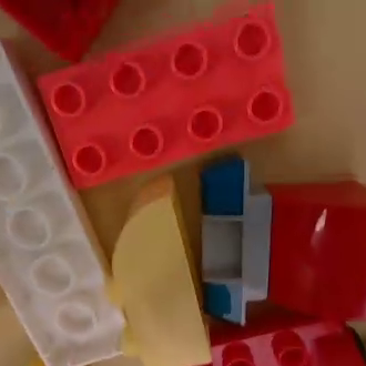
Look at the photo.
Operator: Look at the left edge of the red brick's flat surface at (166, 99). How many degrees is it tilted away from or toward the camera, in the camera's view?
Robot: away from the camera by 3°
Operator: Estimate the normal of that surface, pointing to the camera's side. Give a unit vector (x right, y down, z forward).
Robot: [-0.01, 0.16, -0.99]
